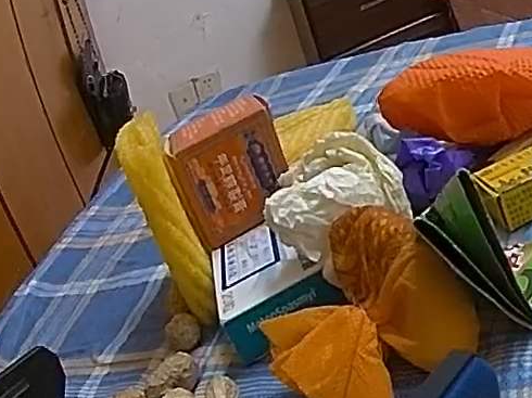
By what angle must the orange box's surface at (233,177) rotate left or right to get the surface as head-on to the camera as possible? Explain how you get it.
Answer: Normal (right, down, forward): [0.19, 0.22, -0.96]
Result: turn it left by 8 degrees
